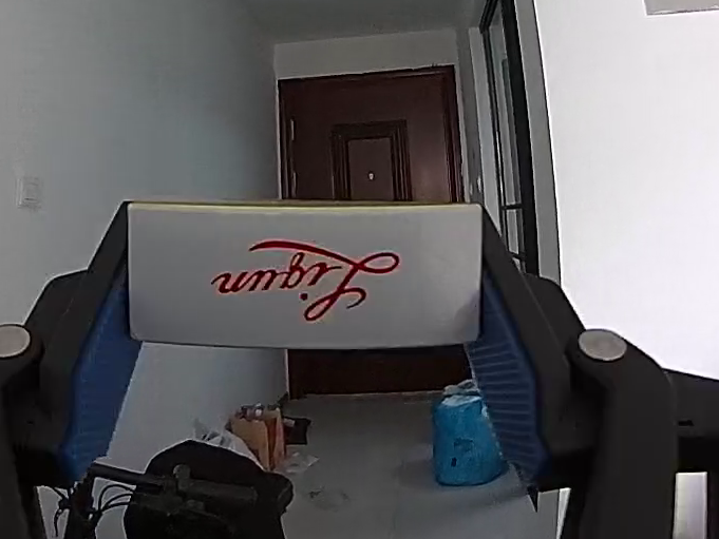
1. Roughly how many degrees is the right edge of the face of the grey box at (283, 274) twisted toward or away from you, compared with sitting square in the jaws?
2 degrees away
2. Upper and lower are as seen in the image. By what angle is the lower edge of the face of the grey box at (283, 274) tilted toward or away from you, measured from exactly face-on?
6 degrees toward
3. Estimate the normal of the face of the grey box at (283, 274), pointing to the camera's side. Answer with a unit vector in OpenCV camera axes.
x=0.14, y=-0.11, z=-0.98
